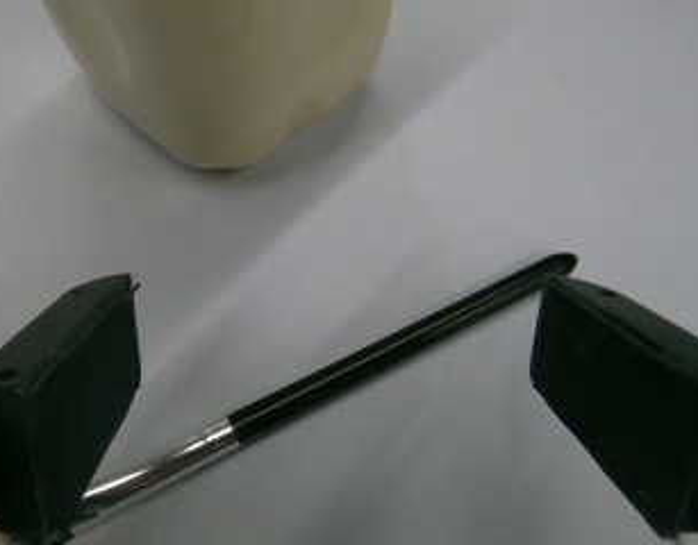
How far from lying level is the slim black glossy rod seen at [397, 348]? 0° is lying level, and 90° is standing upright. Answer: 0 deg
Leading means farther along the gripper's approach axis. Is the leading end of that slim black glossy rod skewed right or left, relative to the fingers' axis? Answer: Right
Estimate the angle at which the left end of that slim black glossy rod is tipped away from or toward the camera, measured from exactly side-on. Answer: Toward by 22 deg
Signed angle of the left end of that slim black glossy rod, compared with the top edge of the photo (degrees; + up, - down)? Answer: -28
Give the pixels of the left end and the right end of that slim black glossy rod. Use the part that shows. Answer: [235, 433] and [574, 254]
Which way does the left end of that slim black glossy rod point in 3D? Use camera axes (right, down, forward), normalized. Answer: [-0.85, 0.41, -0.32]
